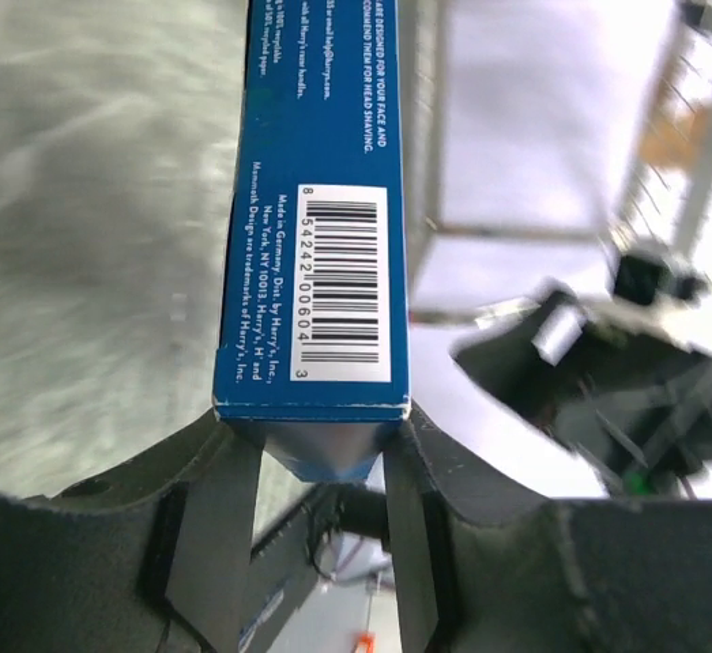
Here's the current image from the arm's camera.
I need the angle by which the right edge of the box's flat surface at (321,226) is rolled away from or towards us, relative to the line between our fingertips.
1° away from us
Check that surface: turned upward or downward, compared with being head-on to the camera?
upward
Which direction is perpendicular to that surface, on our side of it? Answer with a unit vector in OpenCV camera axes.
x=0.03, y=-0.33, z=-0.95
